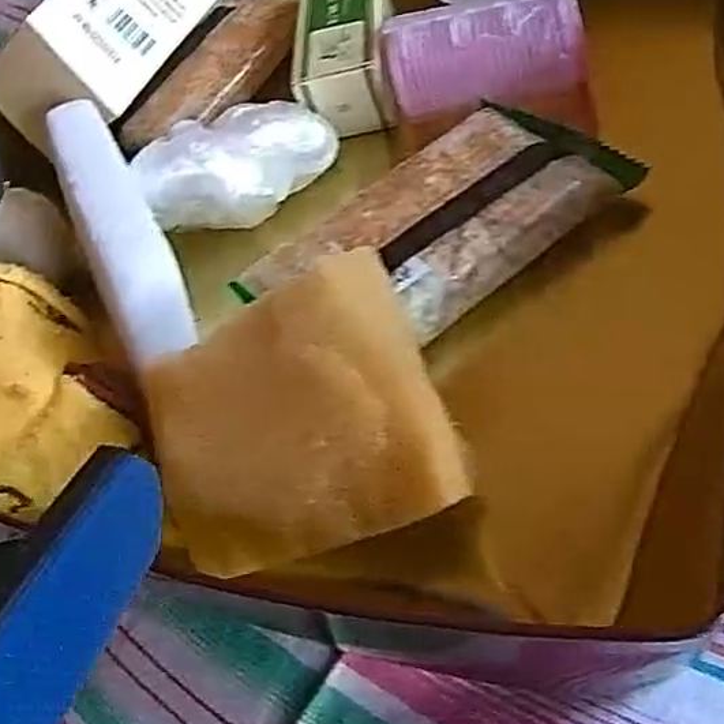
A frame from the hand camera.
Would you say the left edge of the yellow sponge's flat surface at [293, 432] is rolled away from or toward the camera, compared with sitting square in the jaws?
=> Away.
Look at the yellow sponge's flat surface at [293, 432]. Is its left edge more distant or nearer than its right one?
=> More distant.
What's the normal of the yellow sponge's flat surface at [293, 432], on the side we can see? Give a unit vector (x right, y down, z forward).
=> (-0.35, 0.10, -0.93)
